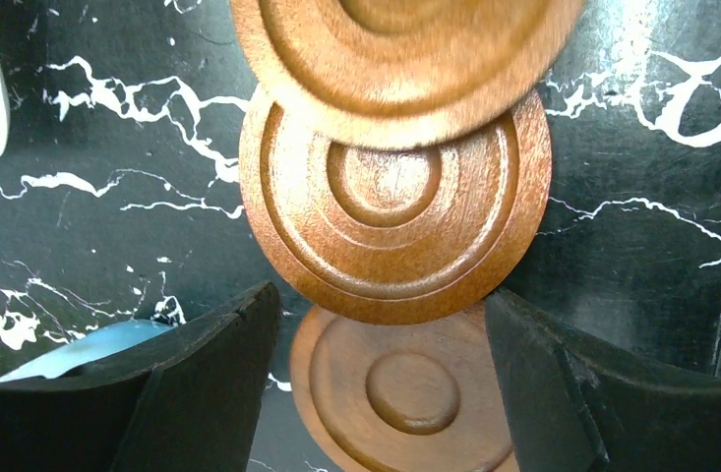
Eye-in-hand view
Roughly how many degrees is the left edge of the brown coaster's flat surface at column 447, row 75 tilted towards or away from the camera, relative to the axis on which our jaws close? away from the camera by 17°
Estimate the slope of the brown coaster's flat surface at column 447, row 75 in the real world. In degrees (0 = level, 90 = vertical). 13°
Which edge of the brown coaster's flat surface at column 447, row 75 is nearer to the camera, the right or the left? the right edge
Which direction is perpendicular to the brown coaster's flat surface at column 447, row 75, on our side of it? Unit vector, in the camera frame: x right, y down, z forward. x=-0.36, y=0.04, z=-0.93
